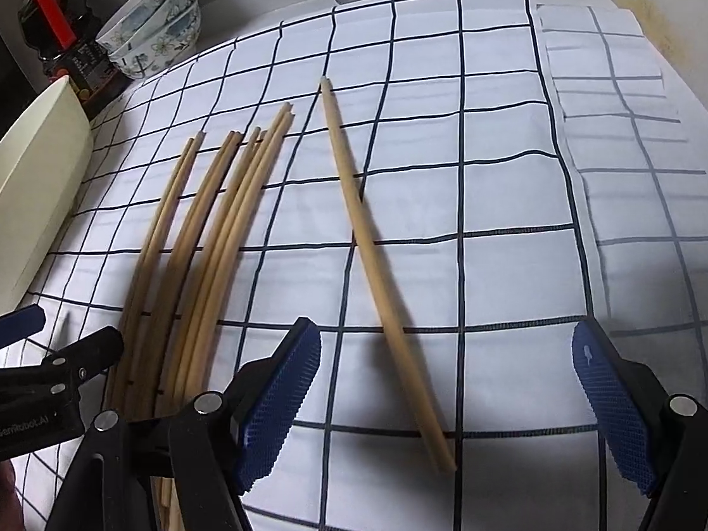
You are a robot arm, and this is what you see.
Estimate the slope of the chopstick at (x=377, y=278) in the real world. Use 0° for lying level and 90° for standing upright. 0°.
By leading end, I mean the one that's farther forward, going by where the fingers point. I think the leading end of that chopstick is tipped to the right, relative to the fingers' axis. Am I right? No.
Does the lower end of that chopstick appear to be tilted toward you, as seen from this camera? Yes.
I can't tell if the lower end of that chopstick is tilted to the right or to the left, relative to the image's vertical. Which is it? Right.
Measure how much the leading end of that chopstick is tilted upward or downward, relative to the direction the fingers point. 39° up.
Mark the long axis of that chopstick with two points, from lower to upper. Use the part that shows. (x=446, y=474) and (x=323, y=76)
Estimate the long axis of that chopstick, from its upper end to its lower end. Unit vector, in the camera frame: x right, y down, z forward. x=0.22, y=0.81, z=-0.54
